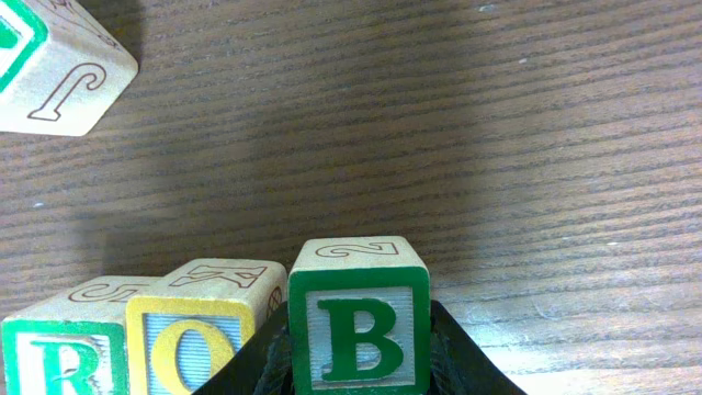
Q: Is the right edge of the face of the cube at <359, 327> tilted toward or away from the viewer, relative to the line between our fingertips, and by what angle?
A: 1° away
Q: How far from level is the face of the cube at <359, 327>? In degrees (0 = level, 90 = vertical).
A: 6°
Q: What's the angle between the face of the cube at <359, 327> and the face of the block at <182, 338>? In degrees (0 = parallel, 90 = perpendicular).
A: 3°
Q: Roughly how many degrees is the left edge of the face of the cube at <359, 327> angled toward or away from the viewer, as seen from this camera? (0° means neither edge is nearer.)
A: 2° toward
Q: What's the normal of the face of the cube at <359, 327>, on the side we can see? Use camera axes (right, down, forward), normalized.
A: x=0.02, y=0.05, z=-1.00
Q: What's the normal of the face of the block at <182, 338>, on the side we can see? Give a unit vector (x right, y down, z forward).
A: x=-0.02, y=0.10, z=-0.99
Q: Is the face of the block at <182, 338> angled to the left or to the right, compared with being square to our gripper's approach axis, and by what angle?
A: 1° left
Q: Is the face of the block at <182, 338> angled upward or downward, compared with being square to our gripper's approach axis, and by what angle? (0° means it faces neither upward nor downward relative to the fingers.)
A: 20° up
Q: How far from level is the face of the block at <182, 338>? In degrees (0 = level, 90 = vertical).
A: 2°
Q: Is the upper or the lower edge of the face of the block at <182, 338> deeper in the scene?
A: Lower
